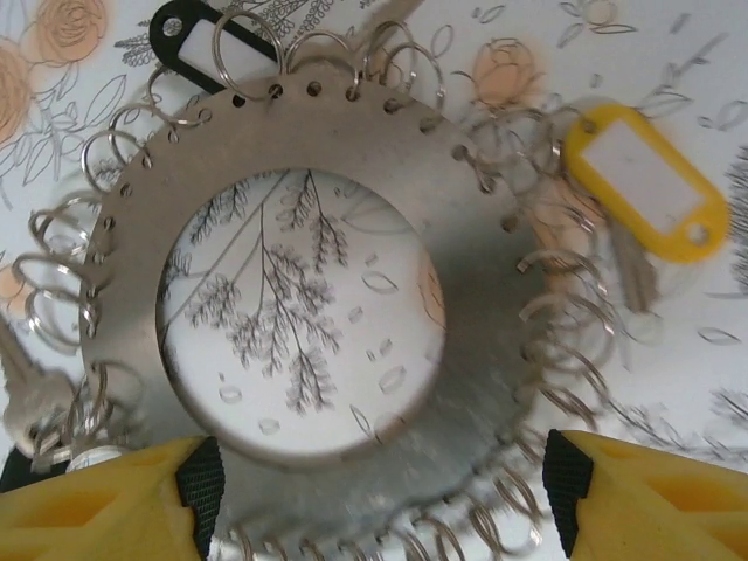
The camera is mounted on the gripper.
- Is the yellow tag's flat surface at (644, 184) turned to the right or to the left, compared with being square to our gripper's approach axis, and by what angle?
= to the left by 7°
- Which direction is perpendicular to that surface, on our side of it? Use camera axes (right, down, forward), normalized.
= x=-0.11, y=-0.04, z=-0.99
